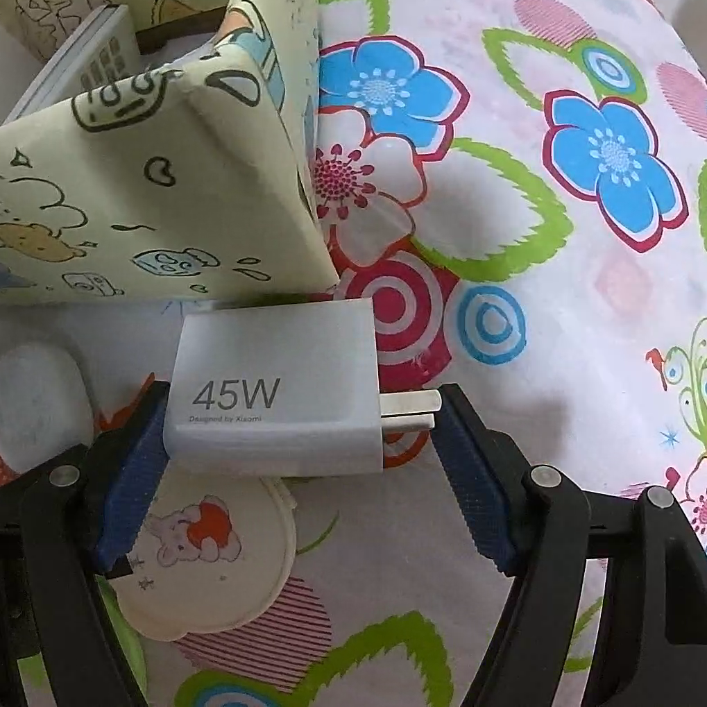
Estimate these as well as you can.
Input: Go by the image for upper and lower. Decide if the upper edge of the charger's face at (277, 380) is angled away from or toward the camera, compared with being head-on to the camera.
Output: away
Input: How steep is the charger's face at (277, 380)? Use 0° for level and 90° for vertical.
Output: 22°
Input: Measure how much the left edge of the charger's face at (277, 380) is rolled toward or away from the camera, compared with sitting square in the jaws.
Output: away by 8°
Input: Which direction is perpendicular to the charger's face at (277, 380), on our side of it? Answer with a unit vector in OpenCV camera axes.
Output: (-0.04, -0.52, -0.85)
